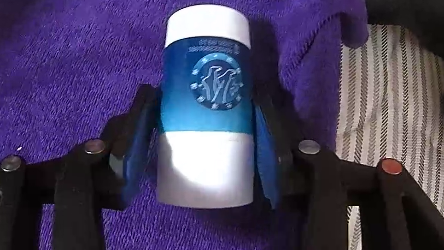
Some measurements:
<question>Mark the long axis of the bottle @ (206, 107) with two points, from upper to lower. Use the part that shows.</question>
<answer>(207, 4) and (204, 208)</answer>
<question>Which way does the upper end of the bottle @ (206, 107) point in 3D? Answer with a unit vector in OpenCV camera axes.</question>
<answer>[0.00, -1.00, 0.09]</answer>
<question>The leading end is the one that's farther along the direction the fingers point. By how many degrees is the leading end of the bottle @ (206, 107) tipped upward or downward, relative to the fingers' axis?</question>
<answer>49° up</answer>
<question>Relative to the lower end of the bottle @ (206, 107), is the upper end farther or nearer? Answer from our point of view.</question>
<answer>farther</answer>
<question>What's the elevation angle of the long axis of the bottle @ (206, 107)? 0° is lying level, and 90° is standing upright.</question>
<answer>1°</answer>
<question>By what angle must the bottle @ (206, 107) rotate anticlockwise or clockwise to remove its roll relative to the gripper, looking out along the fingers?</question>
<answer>turn it 1° anticlockwise</answer>
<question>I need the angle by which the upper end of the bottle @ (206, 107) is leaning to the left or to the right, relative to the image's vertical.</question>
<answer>1° right</answer>
